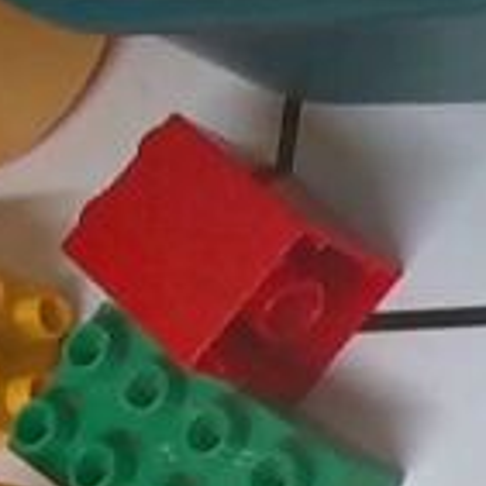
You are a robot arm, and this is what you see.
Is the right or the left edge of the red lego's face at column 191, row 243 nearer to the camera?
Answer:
Right.
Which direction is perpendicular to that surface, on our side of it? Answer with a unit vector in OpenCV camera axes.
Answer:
(-0.60, -0.28, -0.75)
